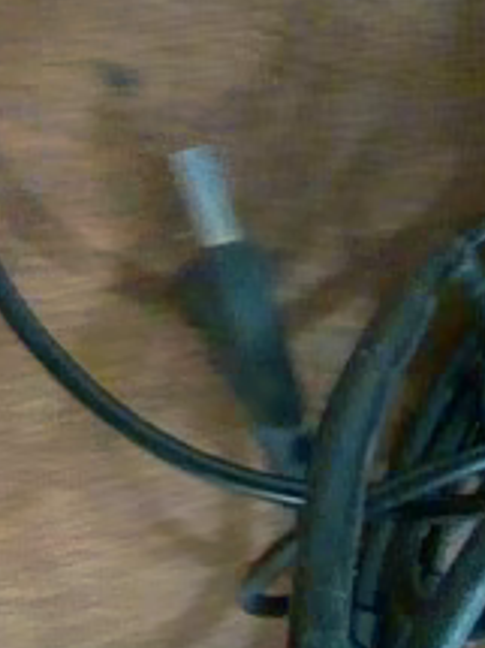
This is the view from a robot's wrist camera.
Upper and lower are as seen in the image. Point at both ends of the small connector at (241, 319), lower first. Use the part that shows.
(293, 476) and (186, 149)
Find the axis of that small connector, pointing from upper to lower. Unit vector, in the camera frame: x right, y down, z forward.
[0.31, 0.95, 0.07]
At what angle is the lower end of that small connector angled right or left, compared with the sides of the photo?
18° right
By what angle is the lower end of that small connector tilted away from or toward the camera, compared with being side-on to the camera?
4° away from the camera
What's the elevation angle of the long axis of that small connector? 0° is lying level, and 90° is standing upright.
1°
